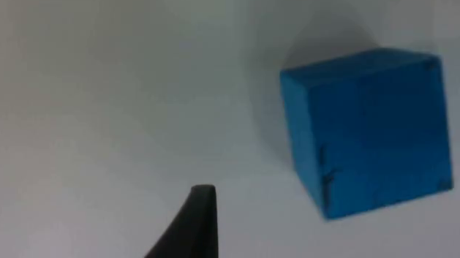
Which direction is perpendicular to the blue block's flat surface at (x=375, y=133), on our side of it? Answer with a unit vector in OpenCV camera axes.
x=0.05, y=0.20, z=-0.98

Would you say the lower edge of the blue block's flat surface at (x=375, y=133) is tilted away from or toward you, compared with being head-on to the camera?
Away

